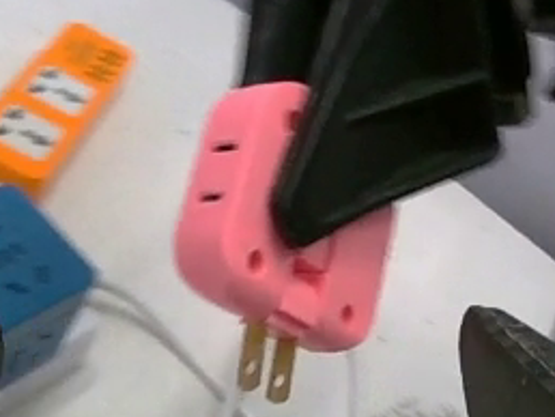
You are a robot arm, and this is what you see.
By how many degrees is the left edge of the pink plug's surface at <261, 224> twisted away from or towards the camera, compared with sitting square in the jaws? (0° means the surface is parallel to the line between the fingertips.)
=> 49° towards
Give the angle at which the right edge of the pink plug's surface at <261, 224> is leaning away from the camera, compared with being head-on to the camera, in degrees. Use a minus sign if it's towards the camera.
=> 48
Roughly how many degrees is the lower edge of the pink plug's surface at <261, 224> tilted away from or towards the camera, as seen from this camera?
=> 0°
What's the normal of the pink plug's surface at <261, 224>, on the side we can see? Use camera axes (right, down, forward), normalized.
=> (0.76, -0.02, -0.65)
